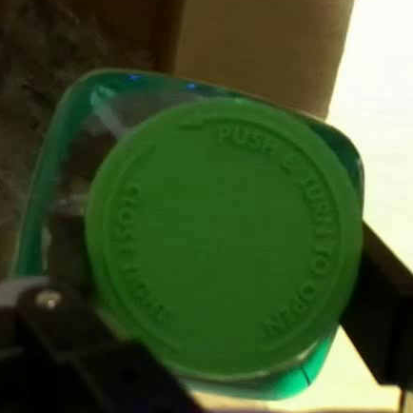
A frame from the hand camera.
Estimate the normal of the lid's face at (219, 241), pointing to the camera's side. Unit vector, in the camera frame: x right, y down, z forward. x=0.20, y=-0.05, z=-0.98
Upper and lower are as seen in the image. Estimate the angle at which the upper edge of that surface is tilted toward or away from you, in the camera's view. 0 degrees
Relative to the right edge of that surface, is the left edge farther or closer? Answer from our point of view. closer
